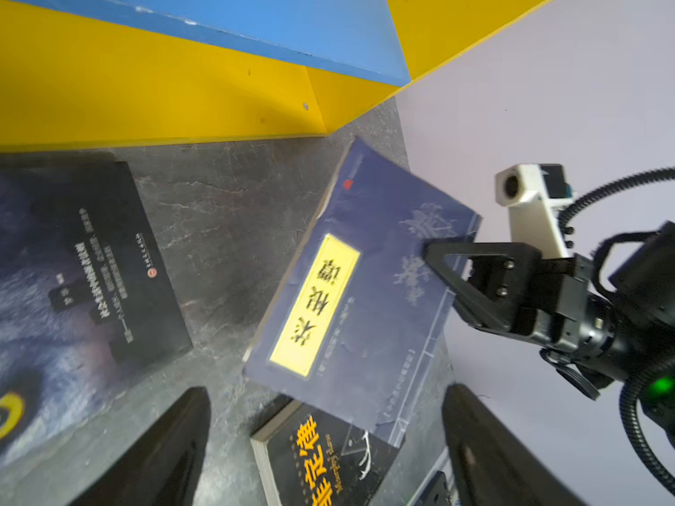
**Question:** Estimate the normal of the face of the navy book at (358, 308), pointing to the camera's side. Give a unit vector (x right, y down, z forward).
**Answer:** (0.23, -0.07, -0.97)

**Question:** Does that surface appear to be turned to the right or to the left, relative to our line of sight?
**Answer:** right

